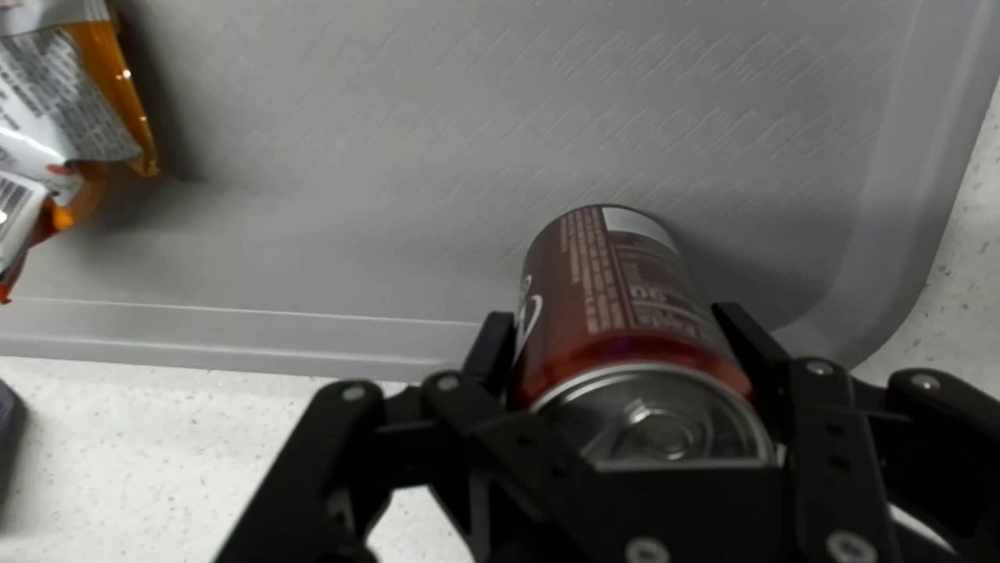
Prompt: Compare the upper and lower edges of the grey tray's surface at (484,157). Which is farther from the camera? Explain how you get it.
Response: Normal (right, down, forward): [-0.09, 0.43, -0.90]
Result: the lower edge

